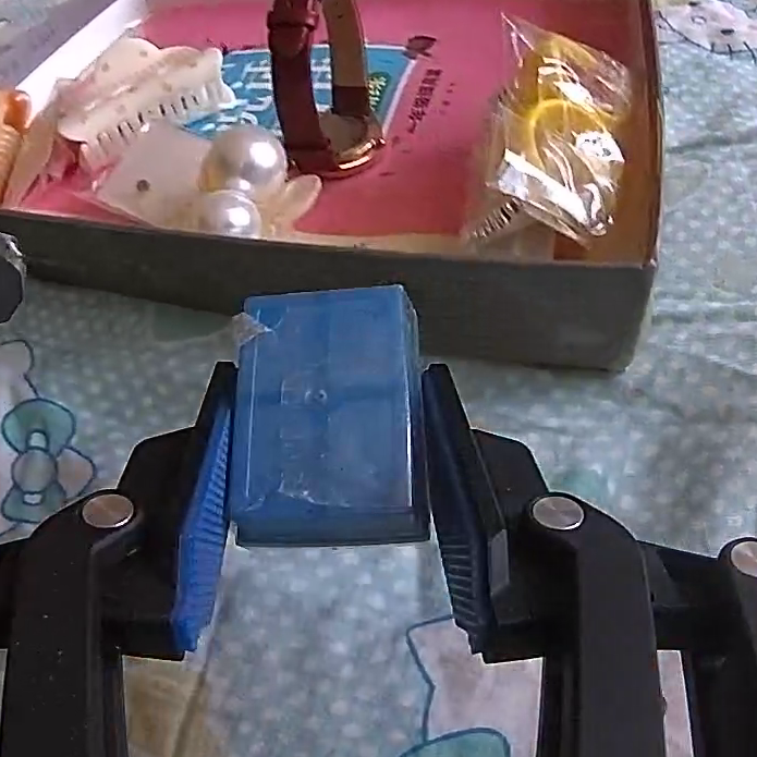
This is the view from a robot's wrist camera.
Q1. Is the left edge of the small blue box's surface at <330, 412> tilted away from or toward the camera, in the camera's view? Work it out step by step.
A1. Normal (right, down, forward): [-0.11, -0.46, -0.88]
Result: Away from the camera

